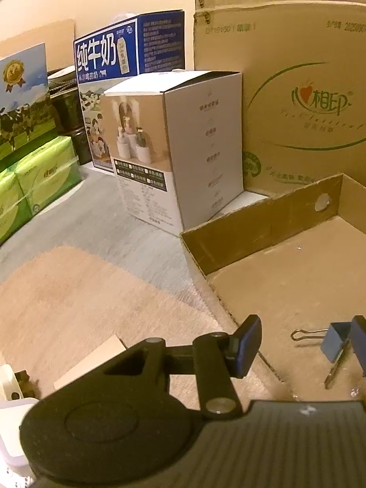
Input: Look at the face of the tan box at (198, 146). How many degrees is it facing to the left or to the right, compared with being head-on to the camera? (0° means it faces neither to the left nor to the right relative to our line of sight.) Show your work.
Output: Normal (right, down, forward): x=0.71, y=0.32, z=-0.62
Result: right by 47°
